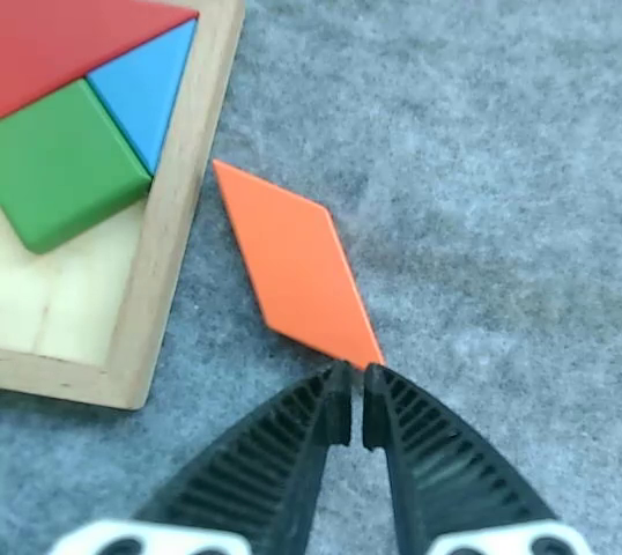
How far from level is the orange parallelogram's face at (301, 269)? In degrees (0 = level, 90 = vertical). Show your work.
Normal (right, down, forward): x=-0.05, y=-0.13, z=-0.99
Up: x=-0.04, y=-0.20, z=-0.98
Result: 4 degrees.
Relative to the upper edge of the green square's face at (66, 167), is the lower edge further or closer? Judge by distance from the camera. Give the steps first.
Normal (right, down, forward): x=-0.06, y=-0.20, z=-0.98
Result: Closer.
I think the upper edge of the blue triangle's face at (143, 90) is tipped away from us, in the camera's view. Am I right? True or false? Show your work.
Normal (right, down, forward): x=-0.04, y=-0.21, z=-0.98
Result: True.
